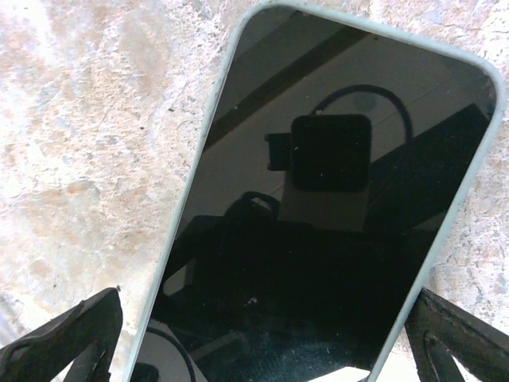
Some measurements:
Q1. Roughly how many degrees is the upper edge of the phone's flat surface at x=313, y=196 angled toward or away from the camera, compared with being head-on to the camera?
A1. toward by 6°

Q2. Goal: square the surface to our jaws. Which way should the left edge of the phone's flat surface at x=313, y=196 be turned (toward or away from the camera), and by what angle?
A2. turn it toward the camera by 11°

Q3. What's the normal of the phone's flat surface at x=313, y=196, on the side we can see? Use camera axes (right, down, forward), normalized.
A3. x=-0.22, y=0.10, z=-0.97

